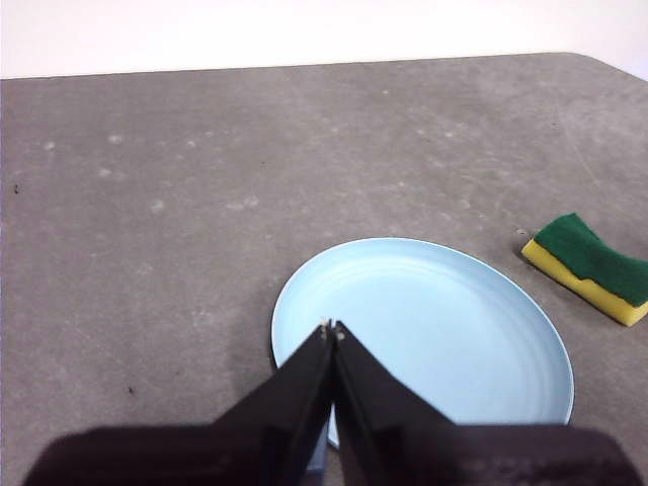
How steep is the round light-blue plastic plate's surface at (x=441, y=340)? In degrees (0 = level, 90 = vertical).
2 degrees

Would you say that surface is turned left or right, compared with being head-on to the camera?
right

